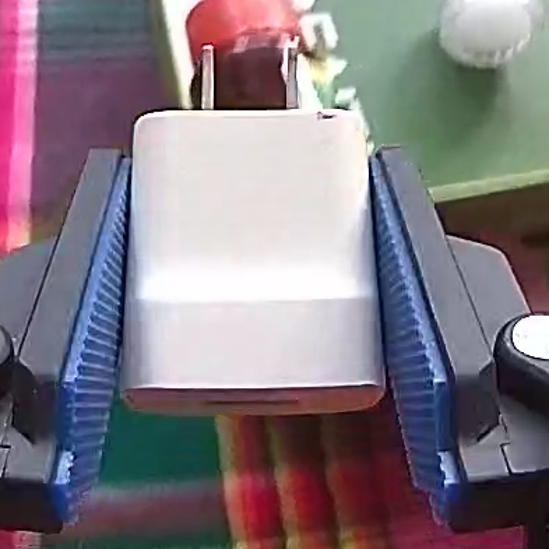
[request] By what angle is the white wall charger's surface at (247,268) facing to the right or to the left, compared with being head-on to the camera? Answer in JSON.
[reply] {"direction": "left", "degrees": 4}
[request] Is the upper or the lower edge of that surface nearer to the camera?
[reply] the lower edge
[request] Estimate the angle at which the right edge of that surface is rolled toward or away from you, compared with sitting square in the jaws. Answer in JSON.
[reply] {"direction": "toward", "degrees": 5}
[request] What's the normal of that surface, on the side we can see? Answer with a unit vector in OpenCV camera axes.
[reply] (-0.03, -0.25, -0.97)
